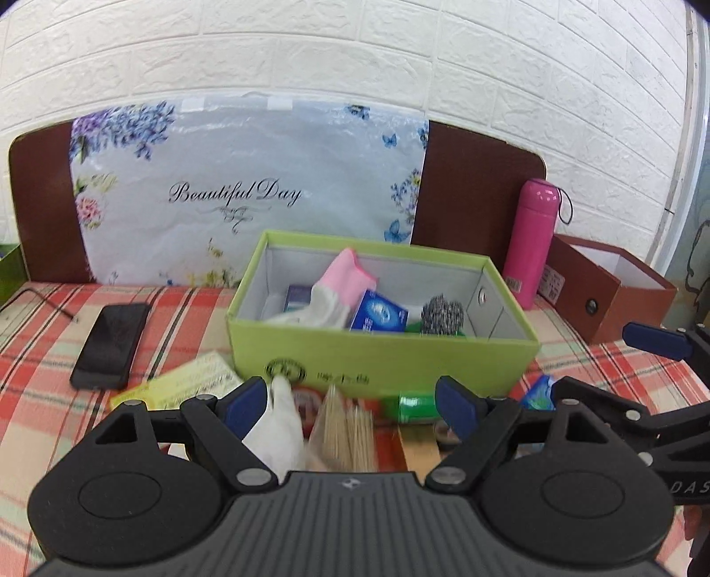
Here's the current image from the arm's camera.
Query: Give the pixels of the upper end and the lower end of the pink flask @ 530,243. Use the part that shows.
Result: 543,180 and 512,305
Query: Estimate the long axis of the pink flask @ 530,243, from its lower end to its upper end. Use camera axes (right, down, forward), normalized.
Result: [0.08, -0.90, -0.43]
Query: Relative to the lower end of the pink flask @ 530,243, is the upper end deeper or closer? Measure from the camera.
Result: Closer
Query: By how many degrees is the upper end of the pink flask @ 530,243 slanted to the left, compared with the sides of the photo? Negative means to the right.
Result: -14
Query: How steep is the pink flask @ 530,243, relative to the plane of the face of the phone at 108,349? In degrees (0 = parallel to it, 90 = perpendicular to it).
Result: 83 degrees
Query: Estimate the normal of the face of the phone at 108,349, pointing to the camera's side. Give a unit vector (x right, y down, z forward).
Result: [0.13, -0.84, -0.53]
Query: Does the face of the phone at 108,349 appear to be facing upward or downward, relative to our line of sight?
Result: Up
